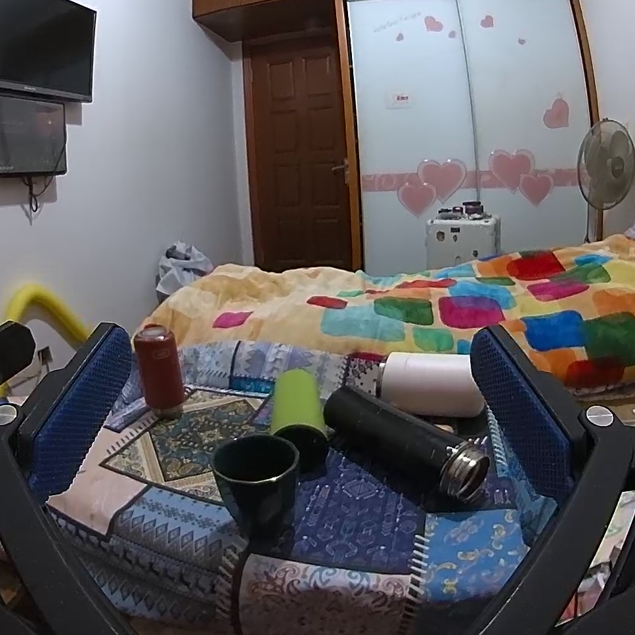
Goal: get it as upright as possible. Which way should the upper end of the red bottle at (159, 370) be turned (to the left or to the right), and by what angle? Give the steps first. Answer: Ends: upper (150, 324); lower (170, 417)
Axis, lower to upper (right, down, forward): (-0.09, -0.96, -0.28)
Up: (-0.04, -0.96, -0.29)
Result: turn it right by 3°
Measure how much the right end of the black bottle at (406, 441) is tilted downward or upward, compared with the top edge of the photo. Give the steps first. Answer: Ends: right (485, 481); left (329, 397)
Result: down by 28°
